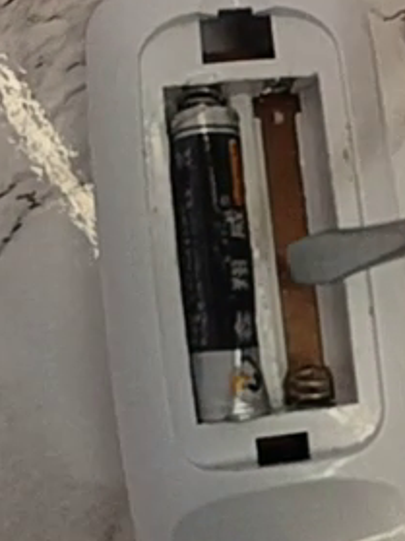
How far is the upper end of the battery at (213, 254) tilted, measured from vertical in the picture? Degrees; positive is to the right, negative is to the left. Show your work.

Ends: upper (197, 88); lower (233, 421)
Result: -6

